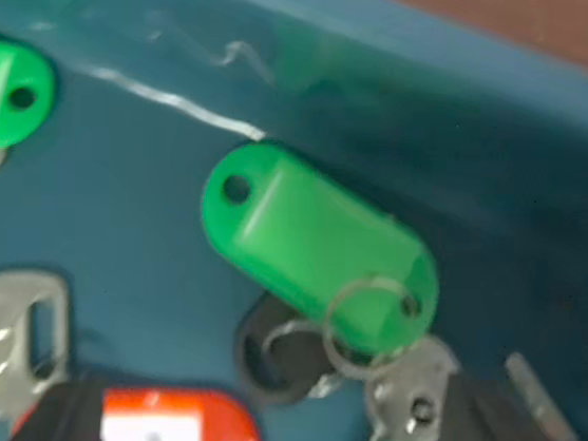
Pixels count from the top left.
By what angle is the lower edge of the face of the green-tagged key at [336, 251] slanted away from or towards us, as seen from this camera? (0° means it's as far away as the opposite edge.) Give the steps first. Normal (right, down, forward): (-0.01, -0.05, -1.00)
Result: 1 deg towards
